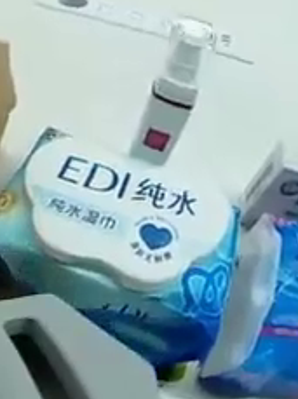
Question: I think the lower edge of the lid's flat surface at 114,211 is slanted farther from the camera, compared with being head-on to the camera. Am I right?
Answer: No.

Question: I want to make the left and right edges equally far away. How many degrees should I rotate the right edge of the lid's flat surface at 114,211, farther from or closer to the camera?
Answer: Turn it closer to the camera by 15°.

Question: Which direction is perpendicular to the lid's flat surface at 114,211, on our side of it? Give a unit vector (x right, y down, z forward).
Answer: x=0.26, y=-0.61, z=-0.75

